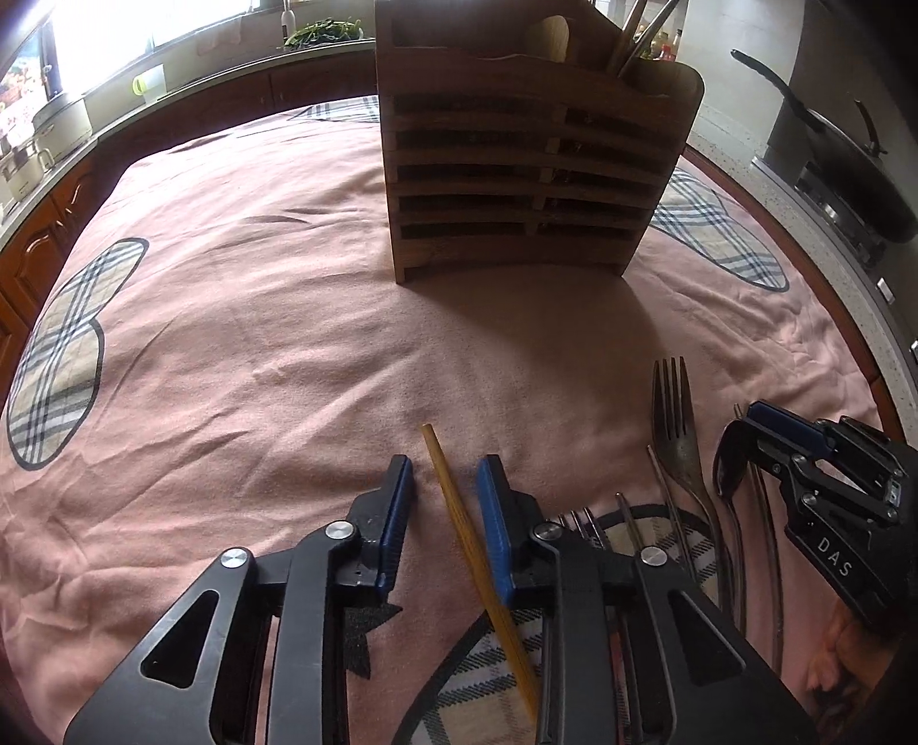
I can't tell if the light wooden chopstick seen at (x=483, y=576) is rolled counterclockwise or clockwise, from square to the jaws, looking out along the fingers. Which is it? CCW
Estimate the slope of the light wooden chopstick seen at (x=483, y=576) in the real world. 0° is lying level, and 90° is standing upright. 1 degree
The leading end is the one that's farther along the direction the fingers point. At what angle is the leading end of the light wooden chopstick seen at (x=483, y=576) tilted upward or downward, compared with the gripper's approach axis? Up by 44 degrees
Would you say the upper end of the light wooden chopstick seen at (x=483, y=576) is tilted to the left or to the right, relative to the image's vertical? Left
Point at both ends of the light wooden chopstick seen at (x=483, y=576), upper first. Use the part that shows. (x=425, y=424) and (x=544, y=721)
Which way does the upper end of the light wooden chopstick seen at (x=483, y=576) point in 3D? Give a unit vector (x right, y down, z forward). x=-0.36, y=-0.81, z=0.46
